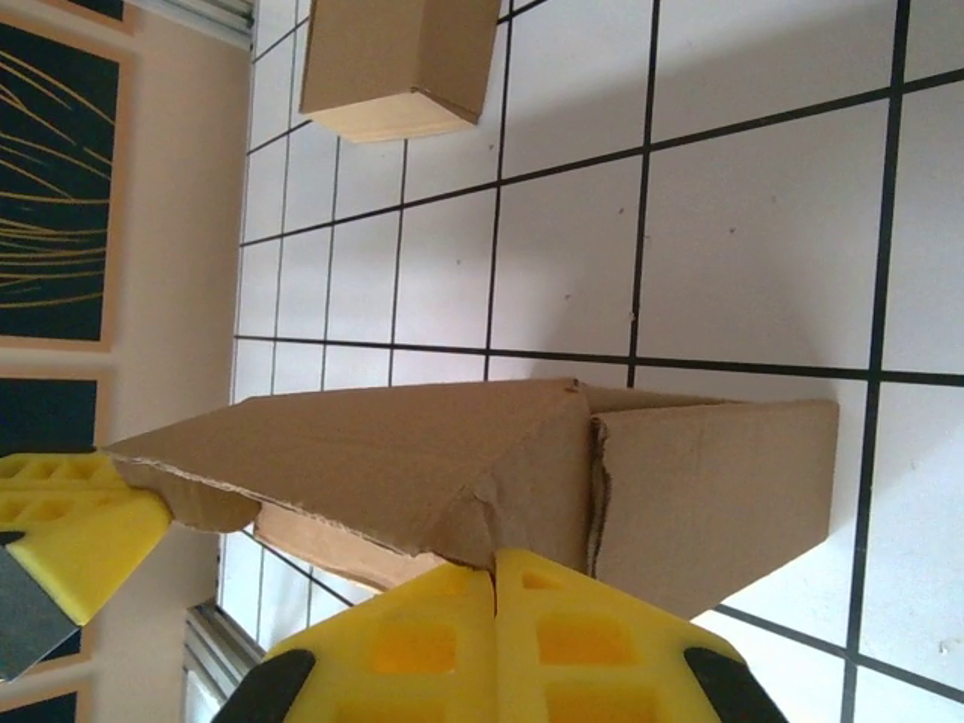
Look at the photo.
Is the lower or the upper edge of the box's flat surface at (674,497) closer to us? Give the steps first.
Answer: Normal (right, down, forward): (0.67, 0.09, -0.74)
Result: the upper edge
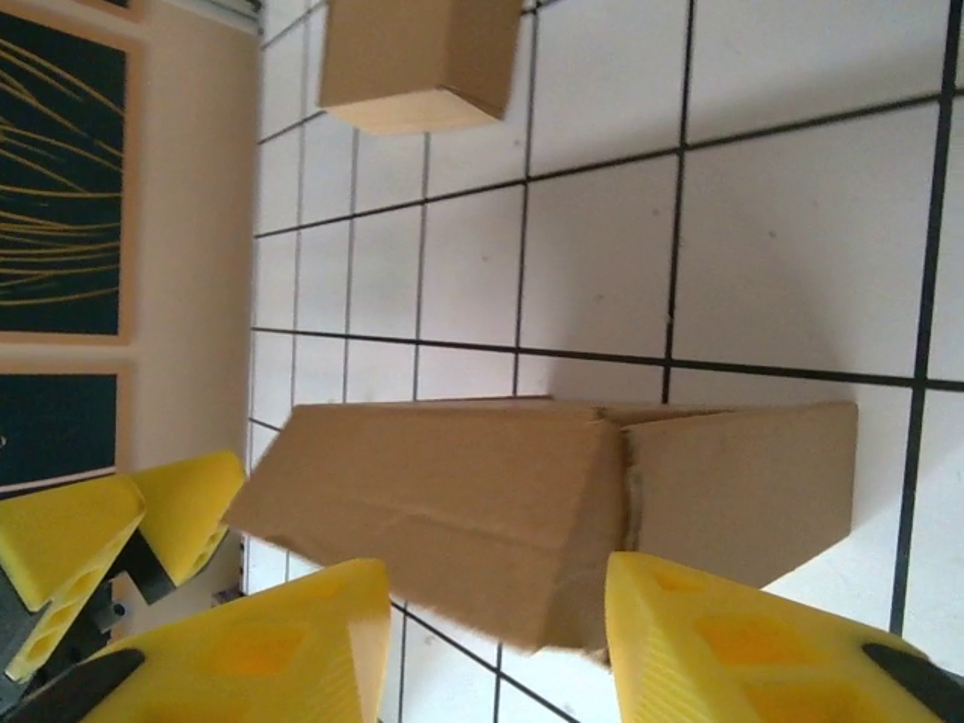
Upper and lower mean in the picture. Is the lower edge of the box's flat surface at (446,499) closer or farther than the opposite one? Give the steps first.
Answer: Normal (right, down, forward): (-0.61, -0.55, -0.57)
Result: closer
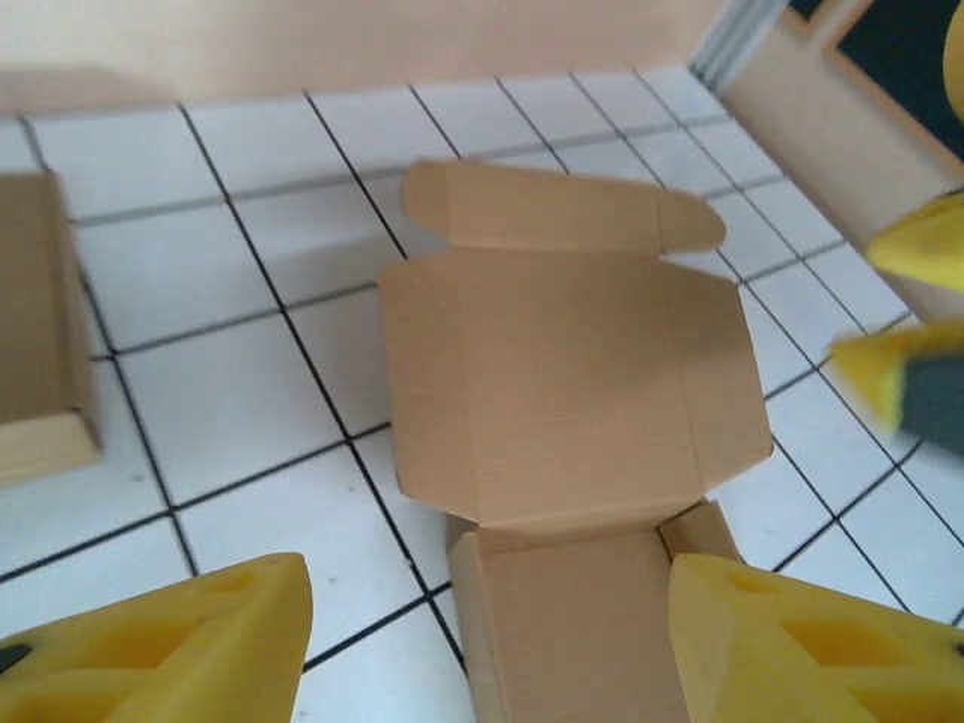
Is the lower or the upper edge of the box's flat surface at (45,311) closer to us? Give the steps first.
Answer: Normal (right, down, forward): (0.32, -0.52, -0.80)
Result: the lower edge
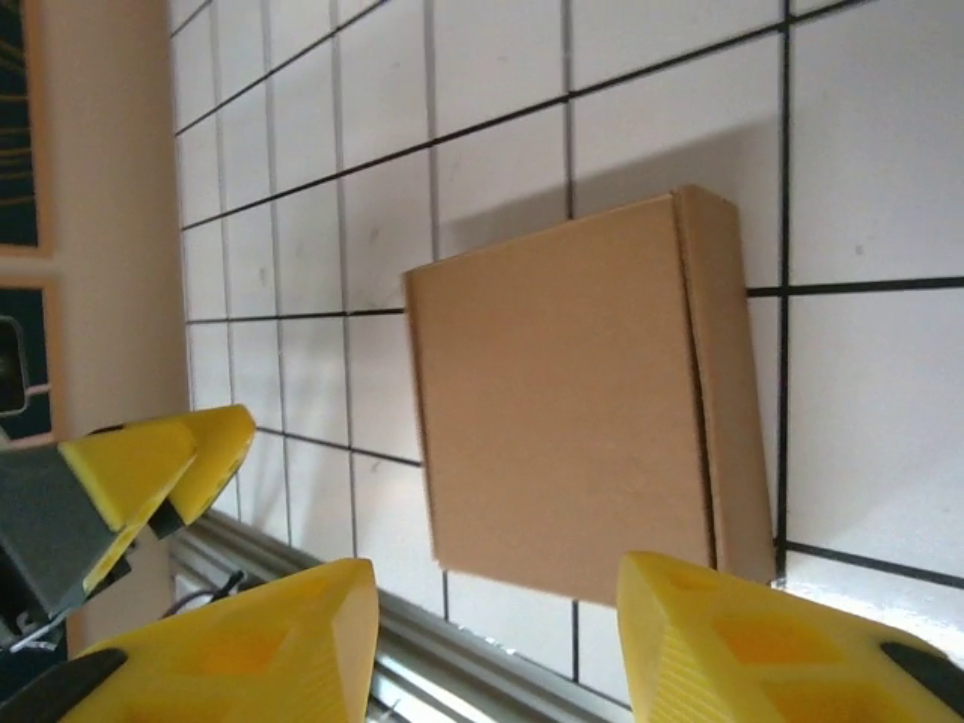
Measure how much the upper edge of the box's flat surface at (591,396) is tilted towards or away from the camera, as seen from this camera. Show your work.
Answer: Normal (right, down, forward): (-0.68, 0.05, -0.73)
Result: towards the camera by 7 degrees
